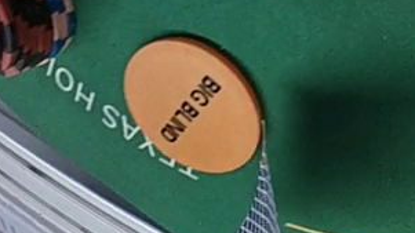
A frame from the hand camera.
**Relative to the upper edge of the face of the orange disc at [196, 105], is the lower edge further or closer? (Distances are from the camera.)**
further

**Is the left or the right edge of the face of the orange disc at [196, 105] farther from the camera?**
left

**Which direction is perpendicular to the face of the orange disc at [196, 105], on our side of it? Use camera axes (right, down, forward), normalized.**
[-0.46, 0.55, -0.70]

